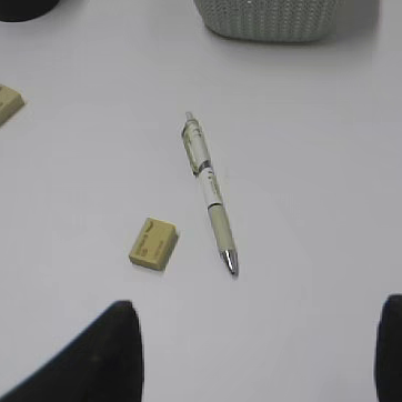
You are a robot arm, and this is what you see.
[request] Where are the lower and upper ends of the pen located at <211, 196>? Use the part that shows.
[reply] <236, 276> and <186, 113>
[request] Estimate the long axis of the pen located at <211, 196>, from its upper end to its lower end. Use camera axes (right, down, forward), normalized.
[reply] [0.23, 0.79, -0.56]
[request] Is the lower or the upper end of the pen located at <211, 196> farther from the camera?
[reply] Upper
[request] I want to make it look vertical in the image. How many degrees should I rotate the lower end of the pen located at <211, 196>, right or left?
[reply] Turn it 17 degrees left
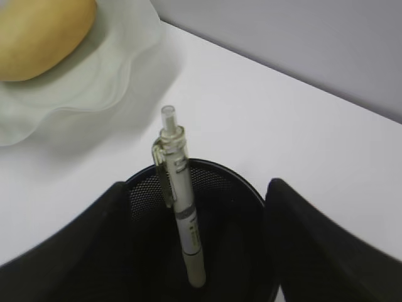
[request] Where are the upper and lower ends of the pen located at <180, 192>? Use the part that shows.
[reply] <162, 106> and <199, 287>
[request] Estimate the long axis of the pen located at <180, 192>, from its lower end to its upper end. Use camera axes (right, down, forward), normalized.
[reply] [-0.10, -0.77, -0.63]
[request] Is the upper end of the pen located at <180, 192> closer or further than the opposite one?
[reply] Closer
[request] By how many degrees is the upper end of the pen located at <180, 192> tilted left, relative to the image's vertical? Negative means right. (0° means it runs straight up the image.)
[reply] 11
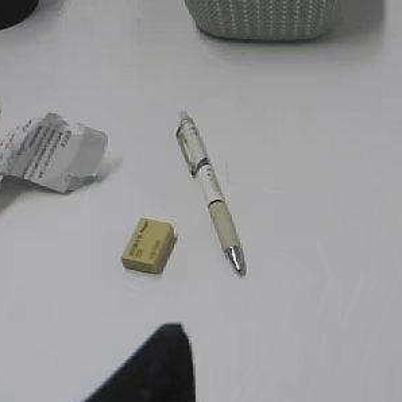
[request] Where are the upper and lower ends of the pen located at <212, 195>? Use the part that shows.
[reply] <180, 113> and <243, 275>
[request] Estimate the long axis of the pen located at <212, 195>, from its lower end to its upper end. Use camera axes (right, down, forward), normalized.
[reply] [-0.26, -0.71, 0.65]
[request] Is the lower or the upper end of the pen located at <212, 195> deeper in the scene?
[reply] Upper
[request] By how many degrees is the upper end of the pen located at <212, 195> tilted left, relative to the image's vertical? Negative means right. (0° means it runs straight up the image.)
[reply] 21
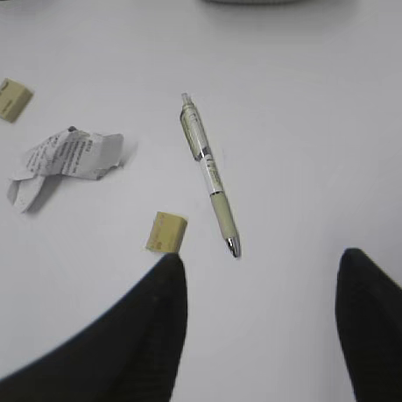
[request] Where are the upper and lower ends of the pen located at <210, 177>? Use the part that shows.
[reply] <181, 94> and <239, 256>
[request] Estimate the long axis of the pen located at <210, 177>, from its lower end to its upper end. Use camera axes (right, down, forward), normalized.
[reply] [-0.31, -0.91, 0.26]
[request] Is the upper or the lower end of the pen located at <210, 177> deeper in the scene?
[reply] Upper
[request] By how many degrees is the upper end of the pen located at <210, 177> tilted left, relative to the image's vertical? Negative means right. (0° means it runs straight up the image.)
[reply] 20
